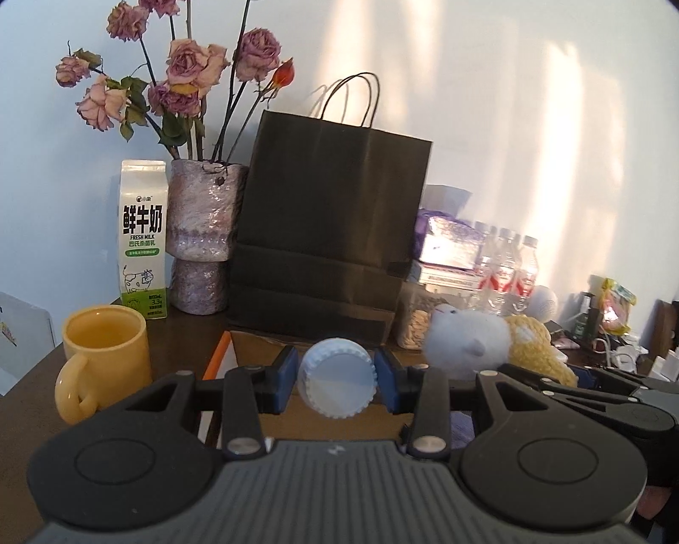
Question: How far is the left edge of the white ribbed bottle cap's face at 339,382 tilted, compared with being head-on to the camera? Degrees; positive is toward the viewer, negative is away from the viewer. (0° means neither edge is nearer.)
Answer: 6

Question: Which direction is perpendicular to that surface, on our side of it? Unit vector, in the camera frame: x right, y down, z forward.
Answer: x=0.10, y=0.00, z=-1.00

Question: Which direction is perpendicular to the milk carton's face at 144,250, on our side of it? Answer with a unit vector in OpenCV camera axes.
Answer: x=0.65, y=0.31, z=-0.69

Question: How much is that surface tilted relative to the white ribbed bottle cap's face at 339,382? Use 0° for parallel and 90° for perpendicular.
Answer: 41°.

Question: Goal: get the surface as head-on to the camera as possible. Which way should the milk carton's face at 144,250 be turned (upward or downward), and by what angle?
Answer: Turn it up by 14°.

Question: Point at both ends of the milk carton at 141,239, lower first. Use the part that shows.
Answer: 144,319 and 146,160

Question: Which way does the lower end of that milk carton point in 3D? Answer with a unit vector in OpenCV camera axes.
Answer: x=-0.15, y=0.96, z=0.26

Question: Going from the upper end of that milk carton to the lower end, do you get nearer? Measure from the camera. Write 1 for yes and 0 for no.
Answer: 0

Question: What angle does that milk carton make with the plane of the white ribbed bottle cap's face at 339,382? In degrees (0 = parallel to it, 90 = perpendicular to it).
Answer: 16°.

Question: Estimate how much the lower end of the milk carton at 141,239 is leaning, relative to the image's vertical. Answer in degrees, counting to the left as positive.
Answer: 1

